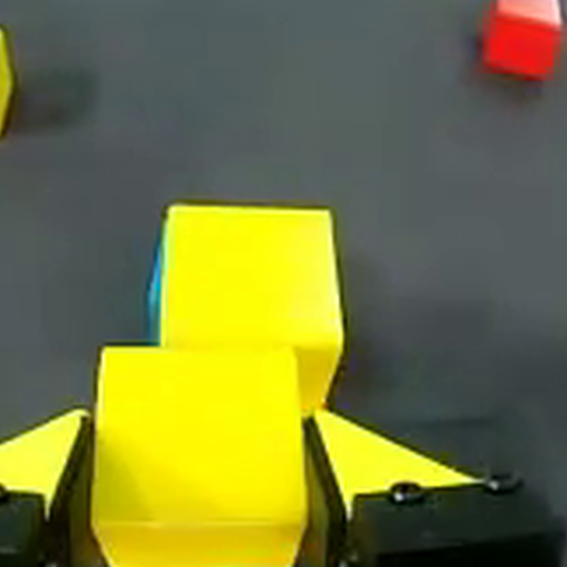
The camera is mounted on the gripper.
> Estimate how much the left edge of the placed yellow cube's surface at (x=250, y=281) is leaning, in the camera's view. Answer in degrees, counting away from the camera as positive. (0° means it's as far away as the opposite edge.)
-4
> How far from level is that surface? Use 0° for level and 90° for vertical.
2°
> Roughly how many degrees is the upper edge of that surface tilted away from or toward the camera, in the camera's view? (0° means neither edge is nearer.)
34° away from the camera
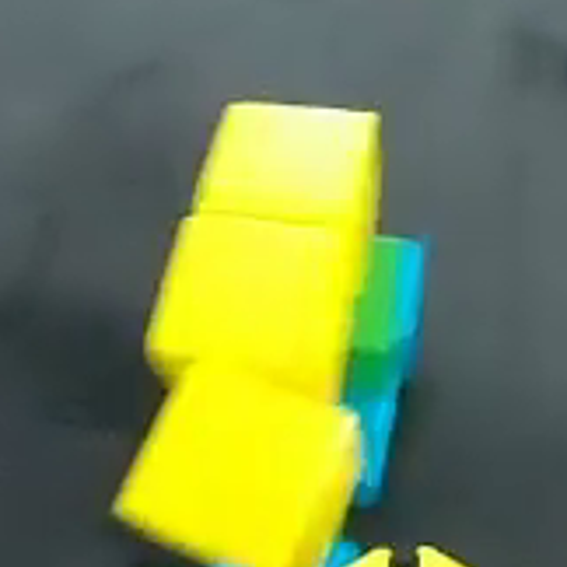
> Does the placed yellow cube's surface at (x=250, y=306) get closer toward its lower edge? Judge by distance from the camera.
Yes
